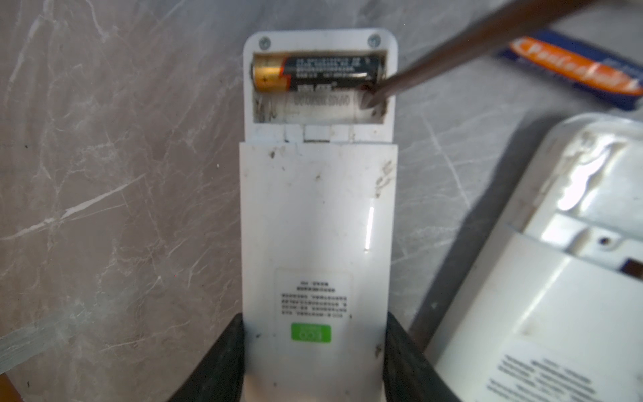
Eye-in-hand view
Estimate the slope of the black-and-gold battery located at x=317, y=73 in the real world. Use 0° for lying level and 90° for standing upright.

17 degrees

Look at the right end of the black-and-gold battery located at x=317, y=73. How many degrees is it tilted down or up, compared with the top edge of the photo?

up by 2 degrees

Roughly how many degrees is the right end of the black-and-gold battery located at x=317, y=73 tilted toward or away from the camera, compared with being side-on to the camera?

toward by 5 degrees

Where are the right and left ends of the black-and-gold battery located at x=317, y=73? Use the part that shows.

x=383, y=71 and x=252, y=75

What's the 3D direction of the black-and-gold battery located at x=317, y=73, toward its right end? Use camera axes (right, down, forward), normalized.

x=1.00, y=0.02, z=-0.07

